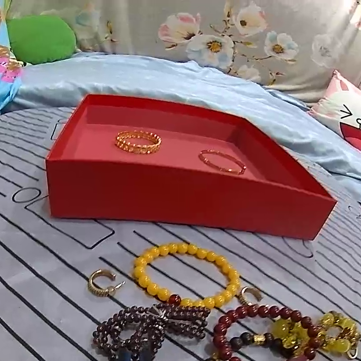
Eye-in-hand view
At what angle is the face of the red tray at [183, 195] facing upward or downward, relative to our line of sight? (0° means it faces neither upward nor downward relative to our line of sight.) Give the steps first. Normal (right, down, forward): [0.16, 0.53, -0.83]
Result: 36 deg down
